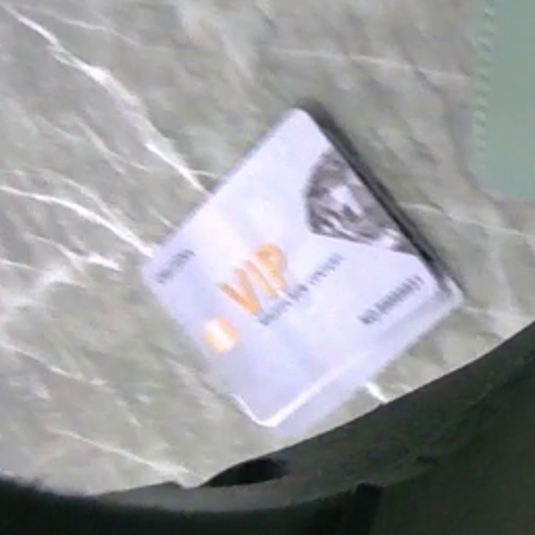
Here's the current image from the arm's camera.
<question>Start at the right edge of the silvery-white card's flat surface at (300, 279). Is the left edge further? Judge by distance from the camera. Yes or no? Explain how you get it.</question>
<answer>Normal (right, down, forward): [-0.69, 0.38, -0.61]
Result: Yes</answer>
